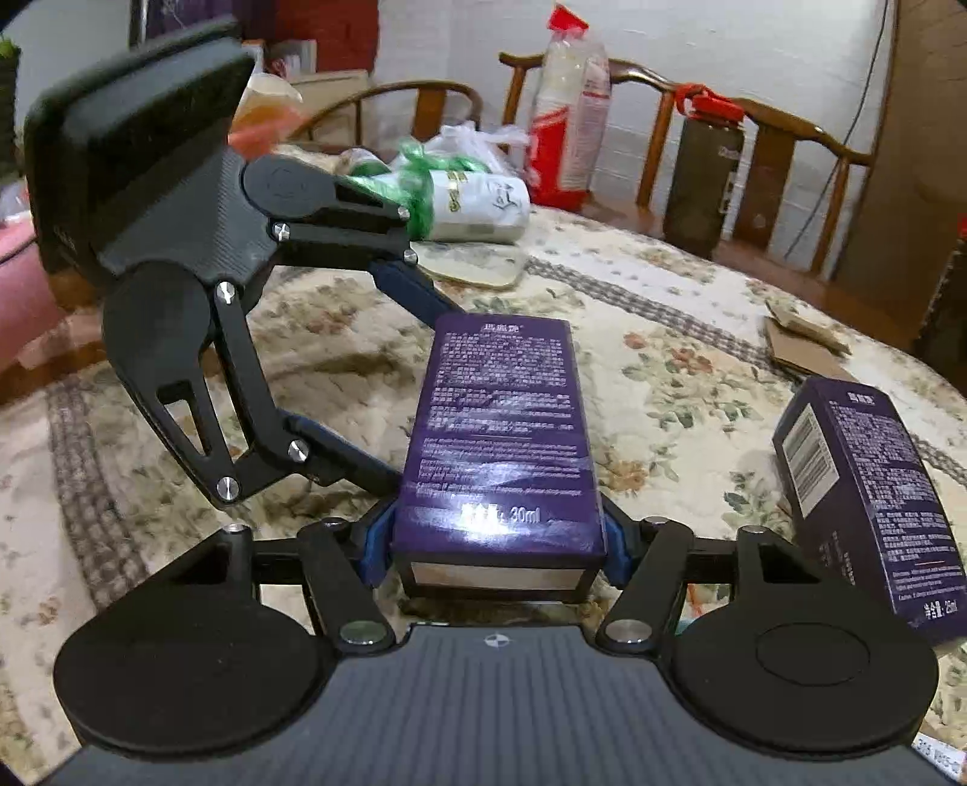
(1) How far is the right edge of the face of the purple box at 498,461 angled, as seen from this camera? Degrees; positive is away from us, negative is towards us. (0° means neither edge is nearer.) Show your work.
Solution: Normal (right, down, forward): x=0.01, y=-0.74, z=-0.67
Result: 2
